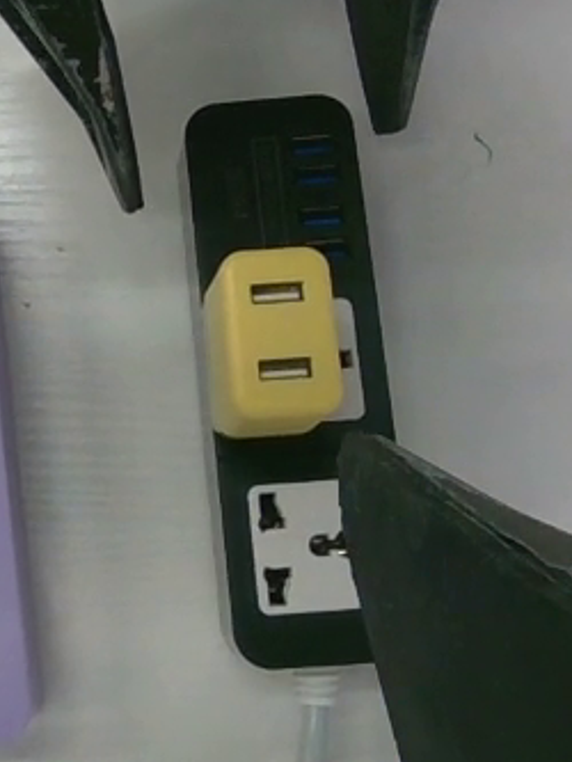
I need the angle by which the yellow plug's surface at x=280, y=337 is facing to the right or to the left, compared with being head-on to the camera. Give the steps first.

Normal (right, down, forward): x=0.18, y=-0.15, z=-0.97
Result: 10 deg right

